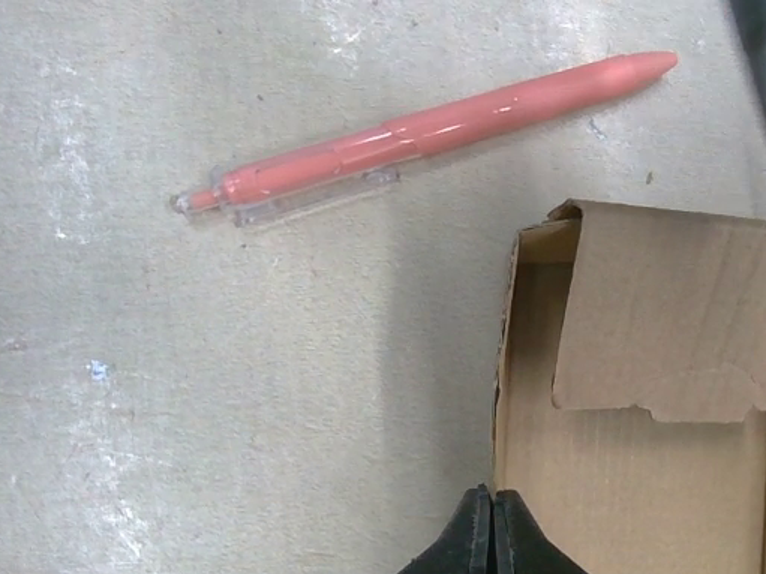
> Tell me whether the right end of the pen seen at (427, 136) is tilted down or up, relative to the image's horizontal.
Up
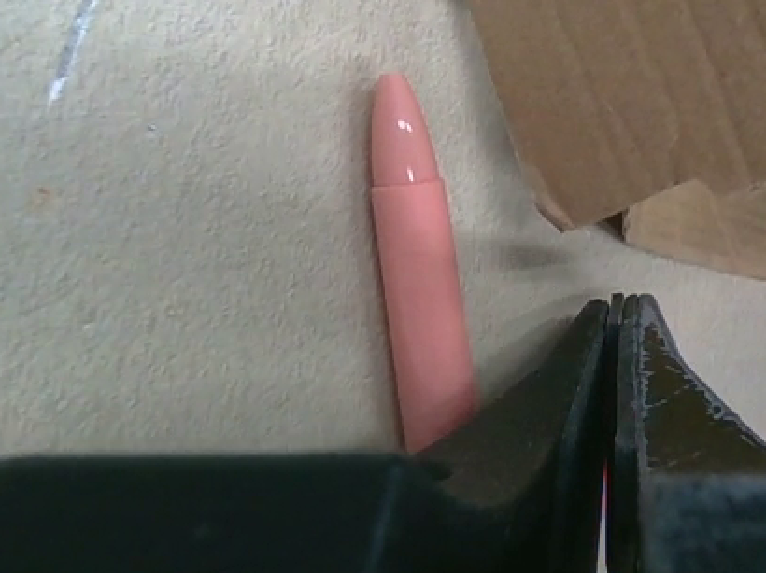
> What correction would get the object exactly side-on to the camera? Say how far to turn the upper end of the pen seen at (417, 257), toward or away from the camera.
Turn it 6° away from the camera
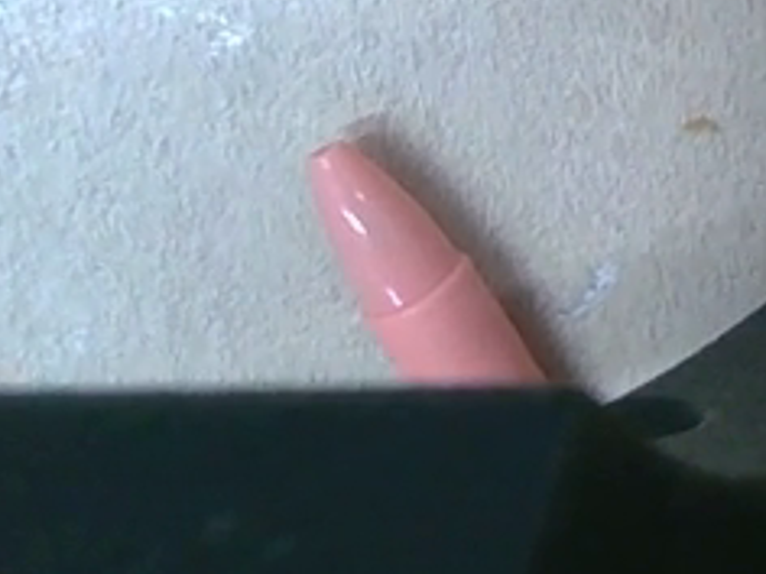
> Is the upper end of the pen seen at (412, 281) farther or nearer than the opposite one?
Nearer
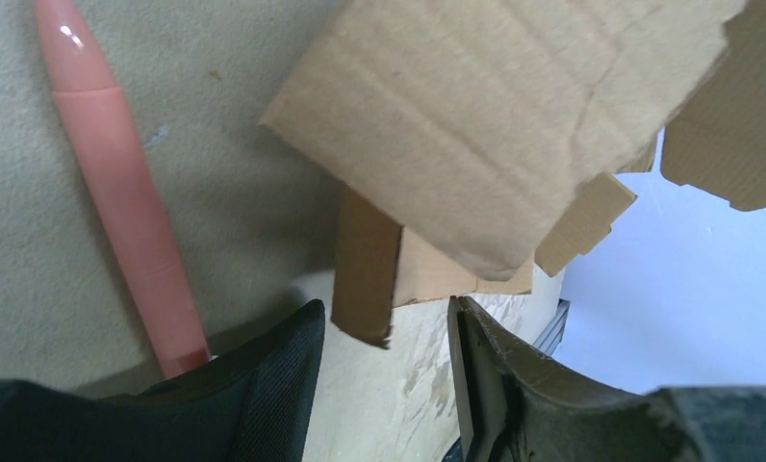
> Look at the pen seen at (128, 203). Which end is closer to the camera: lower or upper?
The upper end
